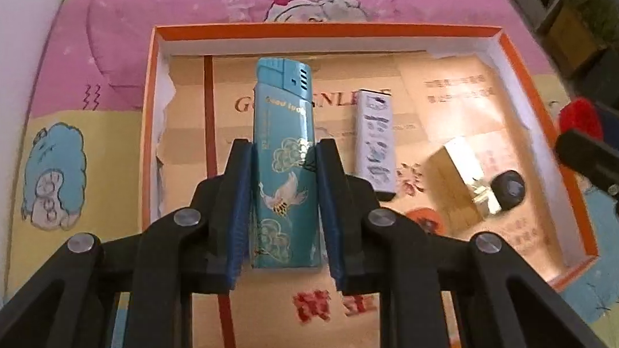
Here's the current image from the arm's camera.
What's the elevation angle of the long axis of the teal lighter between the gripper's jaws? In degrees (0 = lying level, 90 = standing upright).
1 degree.
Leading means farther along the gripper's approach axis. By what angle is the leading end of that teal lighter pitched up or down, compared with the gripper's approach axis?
36 degrees up.
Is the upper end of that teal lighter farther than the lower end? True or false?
True.
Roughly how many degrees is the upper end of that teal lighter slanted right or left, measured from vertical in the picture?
1 degree left.
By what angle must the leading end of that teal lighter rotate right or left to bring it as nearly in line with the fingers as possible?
Turn it 1 degree right.
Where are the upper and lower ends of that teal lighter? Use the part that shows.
<282, 57> and <286, 269>
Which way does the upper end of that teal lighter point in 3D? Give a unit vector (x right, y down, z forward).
(-0.05, -0.94, 0.33)
